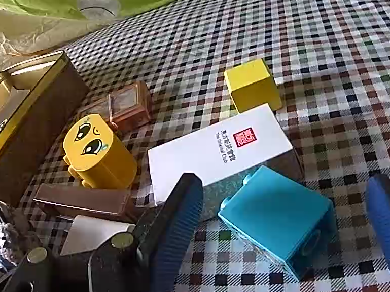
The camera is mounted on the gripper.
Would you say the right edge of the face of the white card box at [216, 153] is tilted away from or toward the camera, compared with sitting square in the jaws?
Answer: toward
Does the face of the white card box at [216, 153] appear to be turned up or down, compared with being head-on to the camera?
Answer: up
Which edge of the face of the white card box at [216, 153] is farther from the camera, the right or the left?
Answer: left
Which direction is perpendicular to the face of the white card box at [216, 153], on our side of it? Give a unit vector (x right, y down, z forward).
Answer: x=-0.38, y=-0.62, z=-0.69
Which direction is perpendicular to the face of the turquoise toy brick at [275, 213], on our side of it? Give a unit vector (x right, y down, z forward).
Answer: x=-0.40, y=-0.63, z=-0.67
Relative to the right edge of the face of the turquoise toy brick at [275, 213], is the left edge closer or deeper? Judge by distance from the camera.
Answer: deeper
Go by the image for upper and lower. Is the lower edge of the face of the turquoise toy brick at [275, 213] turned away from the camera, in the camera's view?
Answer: no
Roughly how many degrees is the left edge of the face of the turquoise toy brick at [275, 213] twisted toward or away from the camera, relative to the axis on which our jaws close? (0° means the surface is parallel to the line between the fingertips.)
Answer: away by 12 deg
